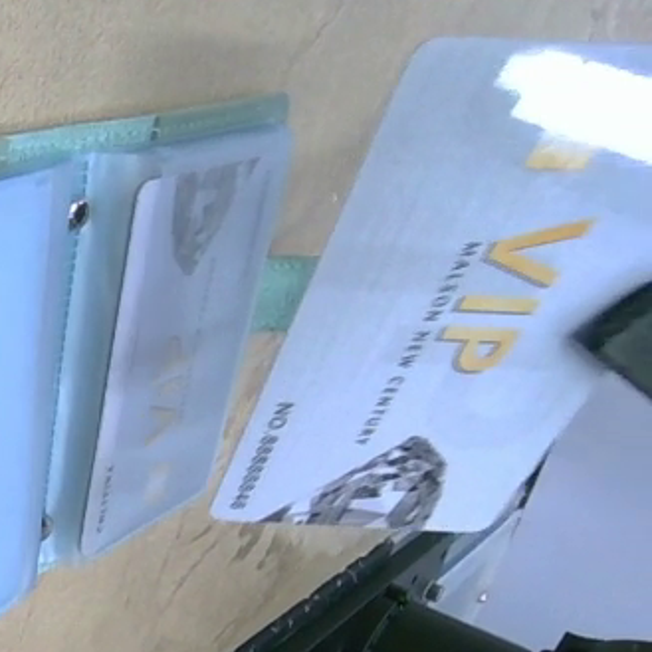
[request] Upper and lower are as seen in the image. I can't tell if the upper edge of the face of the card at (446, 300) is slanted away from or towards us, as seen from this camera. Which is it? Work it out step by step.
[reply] Normal (right, down, forward): x=0.49, y=0.51, z=-0.71
Result: towards
